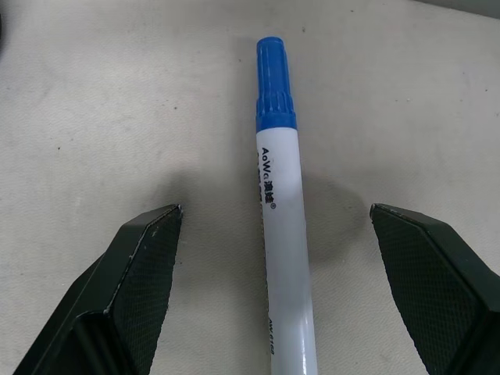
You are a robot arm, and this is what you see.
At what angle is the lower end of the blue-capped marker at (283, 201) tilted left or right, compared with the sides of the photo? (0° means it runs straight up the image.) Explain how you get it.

Ends: lower (294, 374); upper (271, 36)
Result: right by 4°

